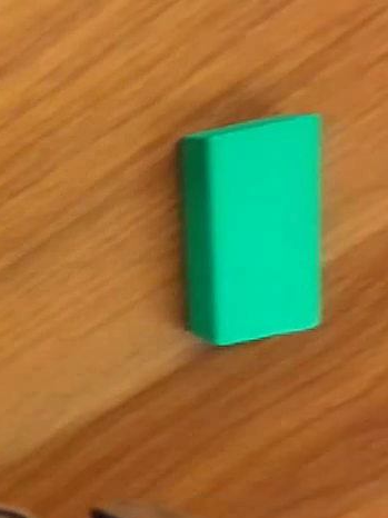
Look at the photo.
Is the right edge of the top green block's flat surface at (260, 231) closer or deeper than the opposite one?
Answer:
Deeper.
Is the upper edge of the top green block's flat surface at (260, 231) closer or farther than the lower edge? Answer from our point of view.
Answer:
Closer.
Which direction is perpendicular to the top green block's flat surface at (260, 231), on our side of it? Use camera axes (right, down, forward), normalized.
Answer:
x=0.44, y=0.20, z=-0.88
